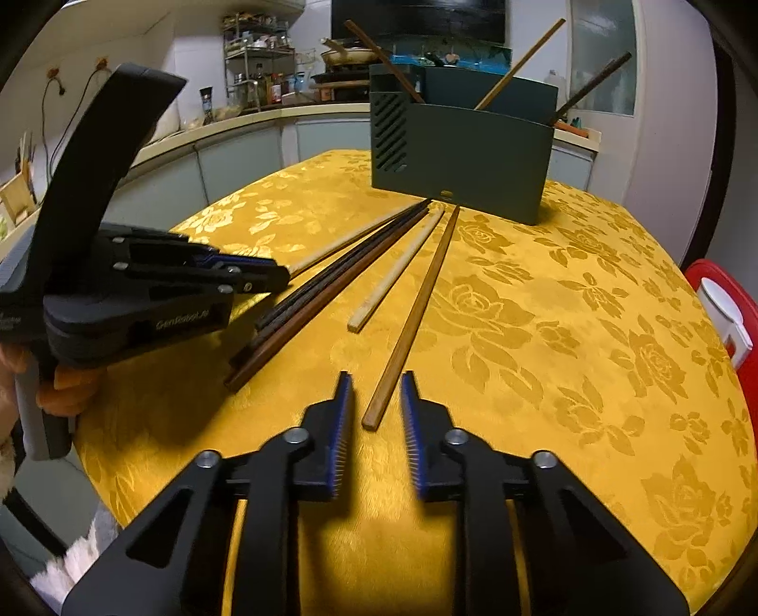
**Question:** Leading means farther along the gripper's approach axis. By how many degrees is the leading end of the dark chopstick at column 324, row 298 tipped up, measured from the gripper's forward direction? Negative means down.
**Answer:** 26

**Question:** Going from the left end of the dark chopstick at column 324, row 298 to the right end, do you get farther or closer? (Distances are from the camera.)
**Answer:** farther

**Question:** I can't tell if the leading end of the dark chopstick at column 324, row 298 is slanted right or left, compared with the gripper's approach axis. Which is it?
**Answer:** right

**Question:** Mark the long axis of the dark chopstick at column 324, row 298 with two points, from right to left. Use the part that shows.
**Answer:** column 425, row 211 and column 228, row 388

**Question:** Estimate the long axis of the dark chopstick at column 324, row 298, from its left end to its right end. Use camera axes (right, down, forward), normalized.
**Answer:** x=0.49, y=-0.56, z=0.66

